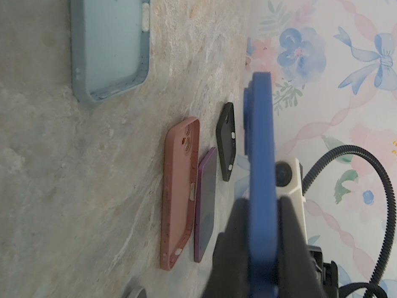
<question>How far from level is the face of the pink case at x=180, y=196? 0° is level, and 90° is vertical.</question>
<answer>4 degrees</answer>
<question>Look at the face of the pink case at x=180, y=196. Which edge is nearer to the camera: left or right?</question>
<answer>Left</answer>
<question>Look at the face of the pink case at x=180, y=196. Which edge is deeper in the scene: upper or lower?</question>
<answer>Lower</answer>
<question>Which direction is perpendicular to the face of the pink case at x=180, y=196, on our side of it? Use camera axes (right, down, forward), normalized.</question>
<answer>[0.96, 0.08, -0.28]</answer>
